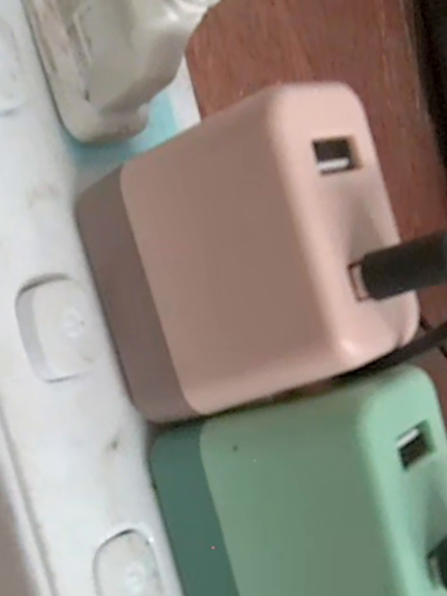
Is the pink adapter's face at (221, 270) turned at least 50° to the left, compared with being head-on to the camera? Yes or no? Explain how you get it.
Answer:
Normal (right, down, forward): (-0.54, 0.15, -0.83)
Result: No
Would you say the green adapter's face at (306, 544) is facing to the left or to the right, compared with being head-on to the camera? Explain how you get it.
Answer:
Normal (right, down, forward): (-0.52, 0.15, -0.84)
Result: Left
